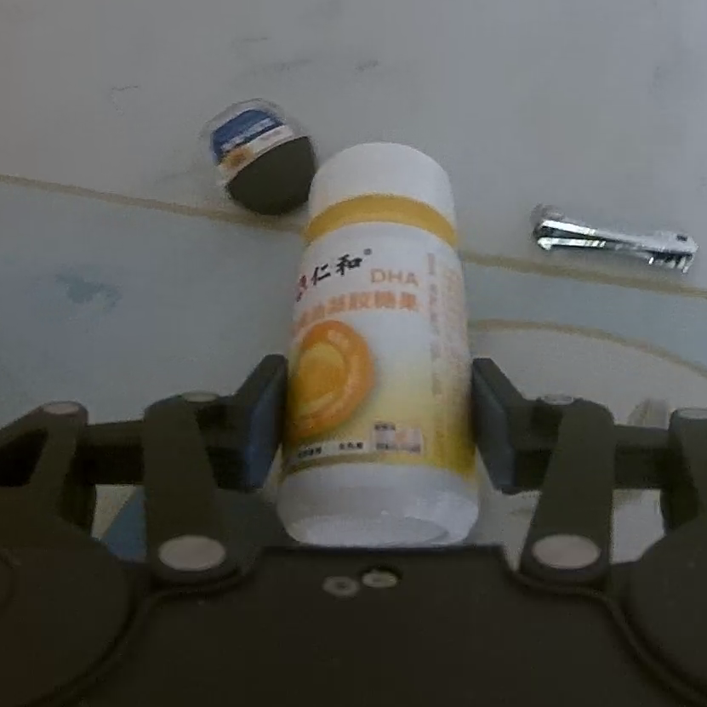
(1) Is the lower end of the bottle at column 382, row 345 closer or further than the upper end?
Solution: Closer.
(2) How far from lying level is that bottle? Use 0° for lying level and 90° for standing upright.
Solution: 8 degrees.
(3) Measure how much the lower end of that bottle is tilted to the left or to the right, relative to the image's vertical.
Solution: 1 degree right.
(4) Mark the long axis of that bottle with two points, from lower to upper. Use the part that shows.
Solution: column 385, row 546 and column 379, row 143
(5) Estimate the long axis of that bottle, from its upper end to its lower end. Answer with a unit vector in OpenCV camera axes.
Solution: [-0.02, 0.85, -0.52]
